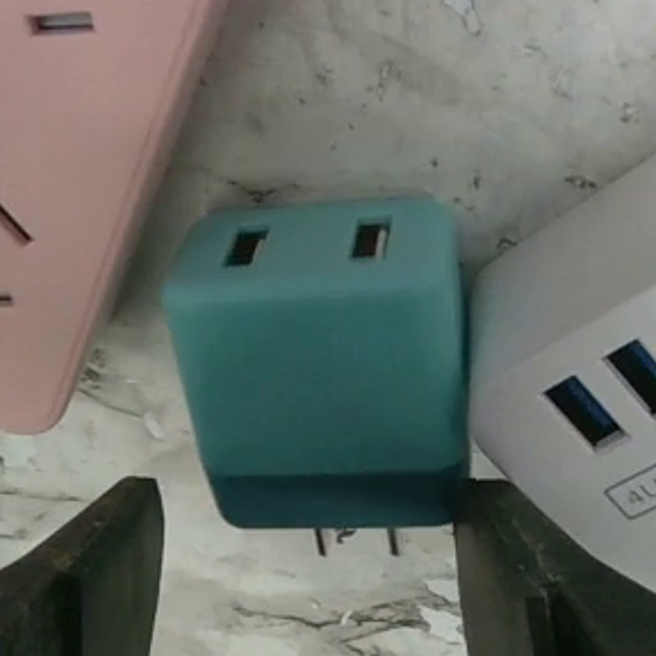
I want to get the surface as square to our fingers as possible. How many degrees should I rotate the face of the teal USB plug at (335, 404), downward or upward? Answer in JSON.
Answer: {"turn": "down", "degrees": 17}
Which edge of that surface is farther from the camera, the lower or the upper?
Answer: Lower.
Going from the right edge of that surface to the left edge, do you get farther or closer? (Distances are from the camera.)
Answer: Farther.
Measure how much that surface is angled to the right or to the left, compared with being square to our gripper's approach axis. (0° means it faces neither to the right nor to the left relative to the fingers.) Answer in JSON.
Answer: {"direction": "left", "degrees": 8}
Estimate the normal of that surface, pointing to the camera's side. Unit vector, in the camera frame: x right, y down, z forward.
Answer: x=-0.15, y=0.51, z=-0.85
